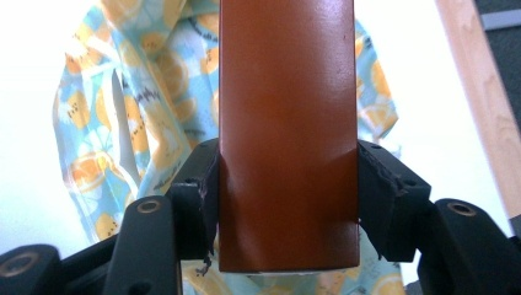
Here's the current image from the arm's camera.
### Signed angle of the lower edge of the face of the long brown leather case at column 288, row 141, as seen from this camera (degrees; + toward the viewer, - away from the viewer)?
6

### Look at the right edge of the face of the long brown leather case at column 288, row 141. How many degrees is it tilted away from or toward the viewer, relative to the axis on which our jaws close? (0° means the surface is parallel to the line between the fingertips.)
1° away

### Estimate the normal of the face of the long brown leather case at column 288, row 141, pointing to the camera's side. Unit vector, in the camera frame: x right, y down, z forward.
x=0.02, y=-0.08, z=-1.00

